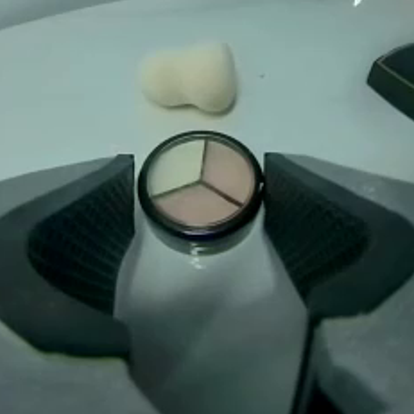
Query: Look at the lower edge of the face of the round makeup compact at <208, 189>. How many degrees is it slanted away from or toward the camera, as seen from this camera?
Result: Toward by 15°.
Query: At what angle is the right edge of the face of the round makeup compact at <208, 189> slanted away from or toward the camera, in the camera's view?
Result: Toward by 1°.
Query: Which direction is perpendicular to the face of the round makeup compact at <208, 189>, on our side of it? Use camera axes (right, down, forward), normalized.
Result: x=-0.01, y=-0.20, z=-0.98
